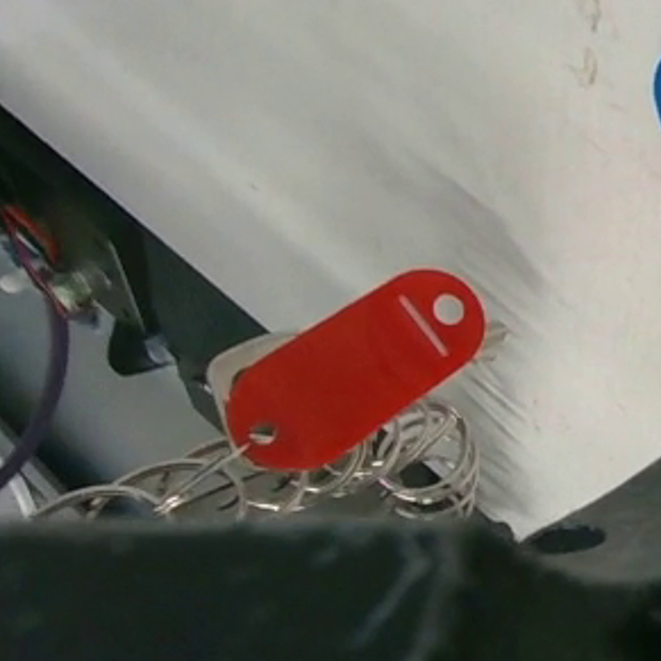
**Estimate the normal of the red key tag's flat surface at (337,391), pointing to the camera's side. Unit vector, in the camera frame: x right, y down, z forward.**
(0.23, 0.00, -0.97)

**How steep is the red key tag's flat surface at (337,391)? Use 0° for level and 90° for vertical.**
83°

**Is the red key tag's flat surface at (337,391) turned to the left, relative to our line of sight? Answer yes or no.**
No

